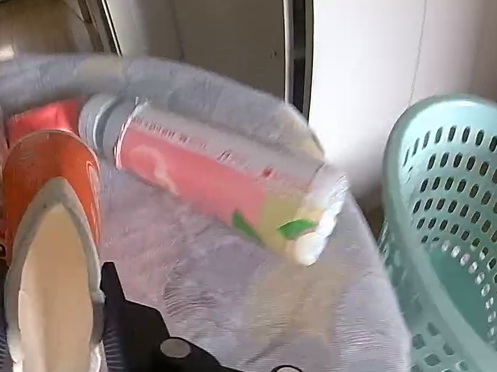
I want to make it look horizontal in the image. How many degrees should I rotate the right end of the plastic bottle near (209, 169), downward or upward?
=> Turn it up by 24°
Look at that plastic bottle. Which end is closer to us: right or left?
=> Right
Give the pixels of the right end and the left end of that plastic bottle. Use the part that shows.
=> (333, 229) and (80, 115)
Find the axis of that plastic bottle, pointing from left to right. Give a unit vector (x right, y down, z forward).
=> (0.85, 0.38, -0.37)
